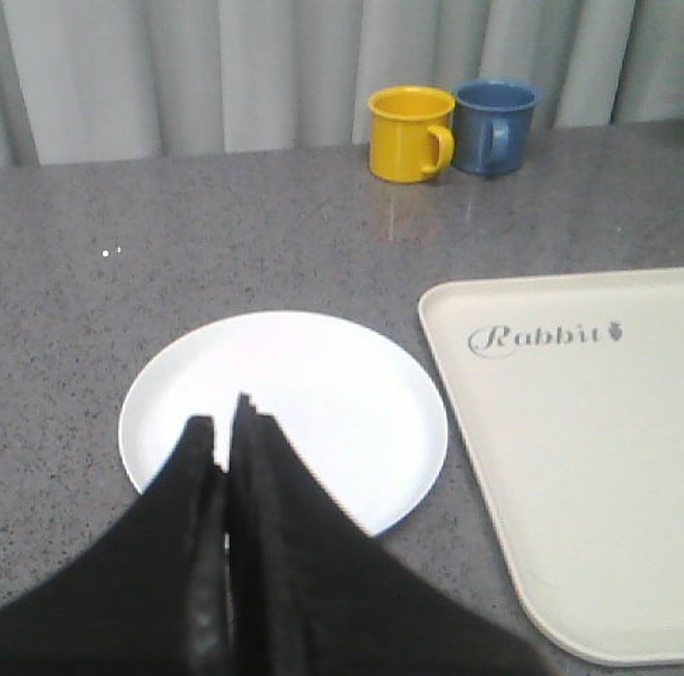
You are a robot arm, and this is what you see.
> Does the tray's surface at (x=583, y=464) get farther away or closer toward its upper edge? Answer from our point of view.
farther away
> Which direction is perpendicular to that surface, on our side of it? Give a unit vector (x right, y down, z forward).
[0.00, -0.77, -0.64]
